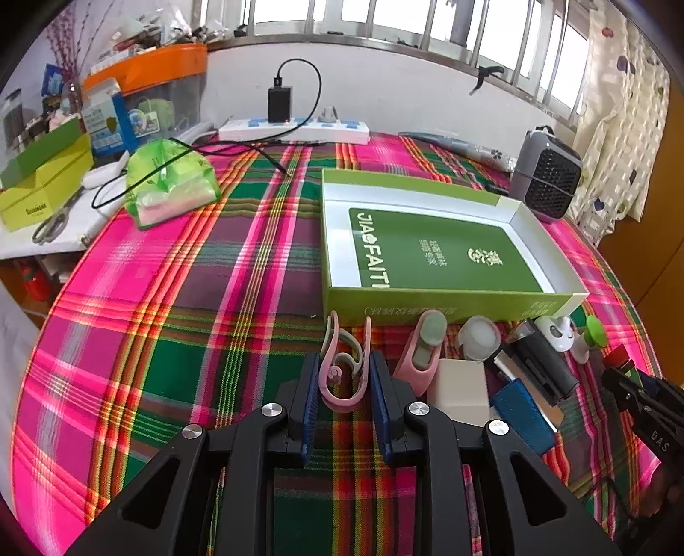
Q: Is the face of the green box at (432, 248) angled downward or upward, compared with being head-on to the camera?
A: Up
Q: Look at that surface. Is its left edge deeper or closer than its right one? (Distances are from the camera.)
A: Closer
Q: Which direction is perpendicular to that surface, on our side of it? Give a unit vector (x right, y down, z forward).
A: (0.11, -0.67, -0.74)
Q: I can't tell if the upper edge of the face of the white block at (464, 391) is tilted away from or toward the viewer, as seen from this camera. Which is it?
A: Away
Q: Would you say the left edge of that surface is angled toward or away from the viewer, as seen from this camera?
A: Toward
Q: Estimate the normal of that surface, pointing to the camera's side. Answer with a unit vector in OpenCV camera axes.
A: (0.10, -0.67, -0.73)
